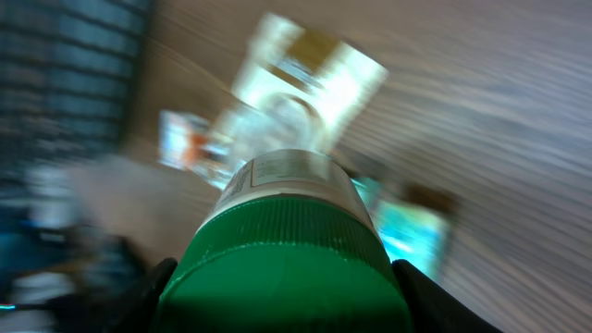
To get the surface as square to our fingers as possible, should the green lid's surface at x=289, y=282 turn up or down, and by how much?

turn it 9 degrees down

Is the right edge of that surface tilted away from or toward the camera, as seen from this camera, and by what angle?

1 degree toward

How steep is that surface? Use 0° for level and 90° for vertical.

36 degrees

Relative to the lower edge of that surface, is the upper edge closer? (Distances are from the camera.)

yes

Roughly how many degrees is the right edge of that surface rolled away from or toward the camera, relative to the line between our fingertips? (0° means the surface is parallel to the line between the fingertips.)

0 degrees

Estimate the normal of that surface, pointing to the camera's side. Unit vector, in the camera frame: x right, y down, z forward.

(0.00, 0.28, -0.96)

